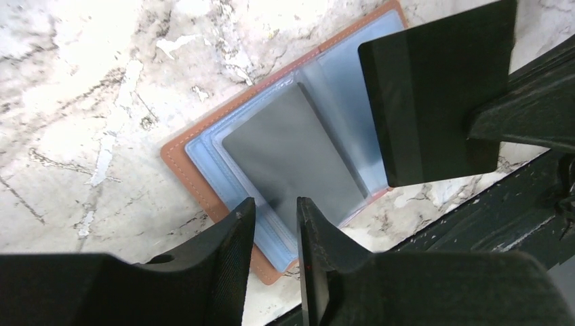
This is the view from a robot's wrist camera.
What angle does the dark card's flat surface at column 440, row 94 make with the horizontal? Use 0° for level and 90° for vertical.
38°.

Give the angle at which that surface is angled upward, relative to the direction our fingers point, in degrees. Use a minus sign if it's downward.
8

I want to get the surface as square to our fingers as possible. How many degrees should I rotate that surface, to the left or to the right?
Turn it right by 6°.

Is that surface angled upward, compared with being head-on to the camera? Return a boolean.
False

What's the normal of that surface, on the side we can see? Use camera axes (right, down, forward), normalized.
[-0.11, 0.66, -0.75]

